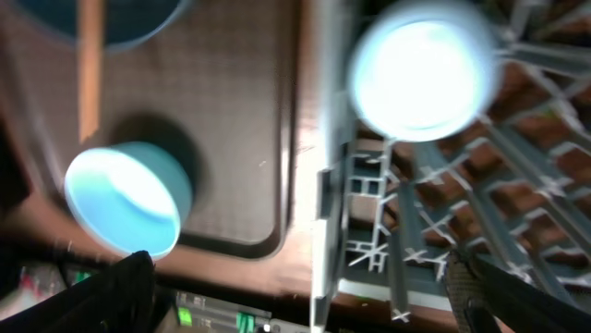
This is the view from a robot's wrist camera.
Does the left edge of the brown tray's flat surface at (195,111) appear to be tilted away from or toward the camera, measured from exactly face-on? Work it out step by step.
Normal (right, down, forward): [-0.22, 0.44, -0.87]
Result: away from the camera
